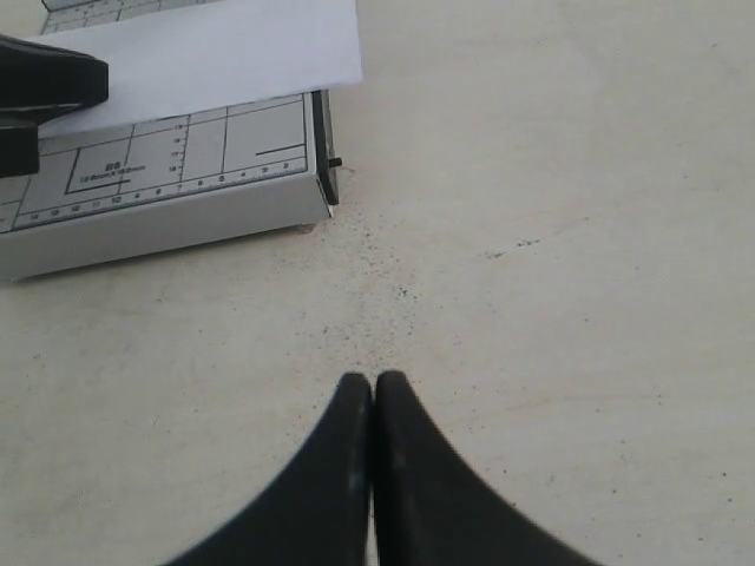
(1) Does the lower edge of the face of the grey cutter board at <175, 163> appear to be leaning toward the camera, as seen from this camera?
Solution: Yes
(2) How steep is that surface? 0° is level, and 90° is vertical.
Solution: 1 degree
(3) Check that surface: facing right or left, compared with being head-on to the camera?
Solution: Left
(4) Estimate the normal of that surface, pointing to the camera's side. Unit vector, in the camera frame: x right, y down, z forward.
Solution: (-0.18, -0.54, -0.82)
